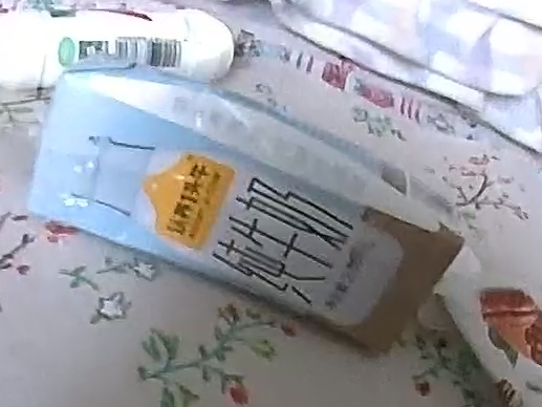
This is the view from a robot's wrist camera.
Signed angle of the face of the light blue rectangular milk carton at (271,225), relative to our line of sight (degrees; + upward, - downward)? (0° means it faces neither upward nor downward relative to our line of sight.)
-18

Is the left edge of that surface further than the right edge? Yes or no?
Yes.

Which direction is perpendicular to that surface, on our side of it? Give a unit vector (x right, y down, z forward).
(-0.15, 0.27, -0.95)

